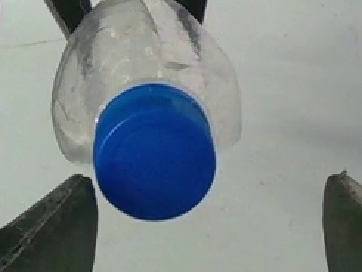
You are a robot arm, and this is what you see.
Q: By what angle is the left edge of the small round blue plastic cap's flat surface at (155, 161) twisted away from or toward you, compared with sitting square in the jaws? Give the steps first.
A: Normal (right, down, forward): (0.09, 0.32, -0.94)
Line between the fingertips: (1.00, -0.01, -0.06)
Result: 8 degrees toward me
